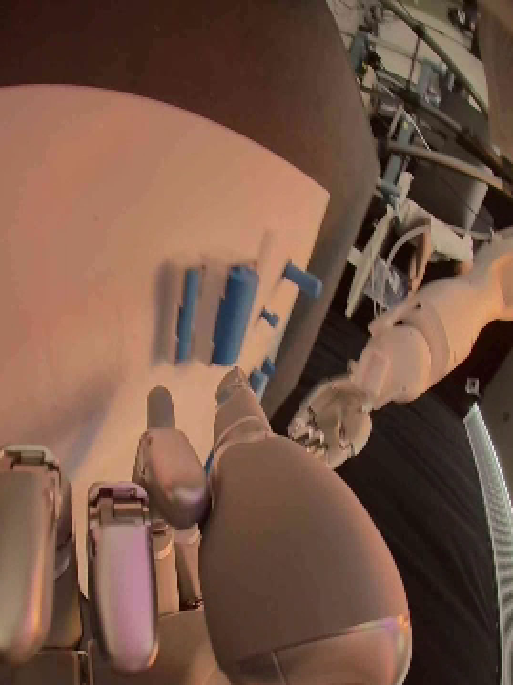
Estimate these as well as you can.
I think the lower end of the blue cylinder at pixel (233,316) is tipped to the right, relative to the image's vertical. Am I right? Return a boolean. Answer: false
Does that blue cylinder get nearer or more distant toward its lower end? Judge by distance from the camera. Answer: more distant
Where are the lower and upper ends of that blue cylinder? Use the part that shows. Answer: (222,366) and (245,266)
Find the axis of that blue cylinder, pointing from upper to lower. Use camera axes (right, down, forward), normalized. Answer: x=-0.31, y=0.81, z=0.49
